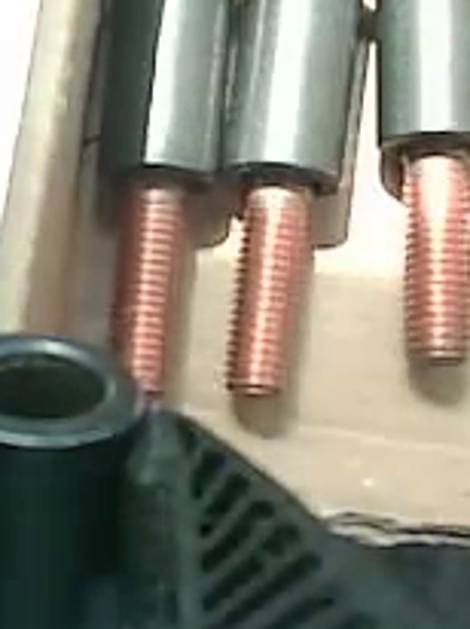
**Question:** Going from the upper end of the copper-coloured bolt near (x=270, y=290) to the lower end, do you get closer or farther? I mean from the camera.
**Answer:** closer

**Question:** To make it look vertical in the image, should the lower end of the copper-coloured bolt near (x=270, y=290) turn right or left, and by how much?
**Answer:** turn it 8° right

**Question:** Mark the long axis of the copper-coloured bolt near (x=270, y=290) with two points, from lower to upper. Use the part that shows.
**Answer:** (x=255, y=398) and (x=284, y=182)

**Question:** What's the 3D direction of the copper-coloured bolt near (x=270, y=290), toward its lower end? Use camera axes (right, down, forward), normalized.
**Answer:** x=-0.14, y=0.98, z=-0.13

